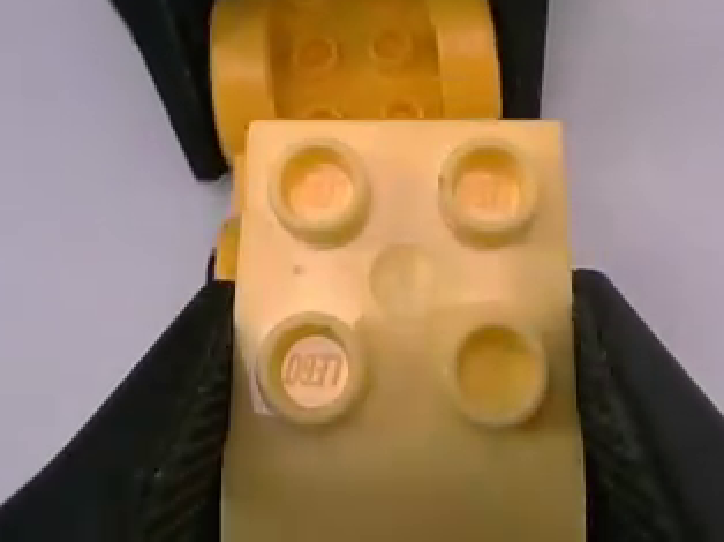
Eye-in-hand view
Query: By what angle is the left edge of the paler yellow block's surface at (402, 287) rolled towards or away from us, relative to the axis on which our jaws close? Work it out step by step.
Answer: Normal (right, down, forward): (-0.06, -0.12, -0.99)
Line between the fingertips: (1.00, 0.00, -0.05)
Result: Away by 1 deg
